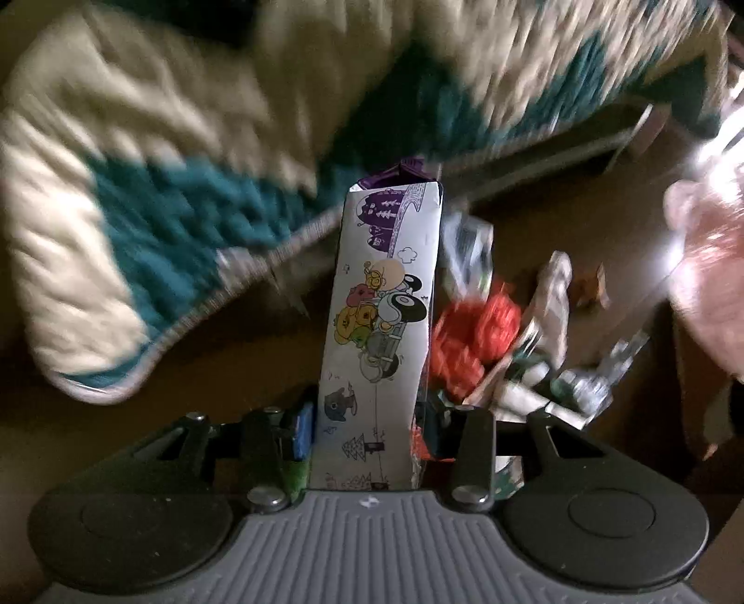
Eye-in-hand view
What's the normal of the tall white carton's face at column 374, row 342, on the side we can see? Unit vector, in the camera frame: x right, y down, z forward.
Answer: [-0.22, -0.31, -0.93]
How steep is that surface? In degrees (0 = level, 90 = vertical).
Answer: 10°.
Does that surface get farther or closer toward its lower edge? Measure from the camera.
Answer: Closer.
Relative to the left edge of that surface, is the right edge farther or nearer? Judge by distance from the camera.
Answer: Nearer.
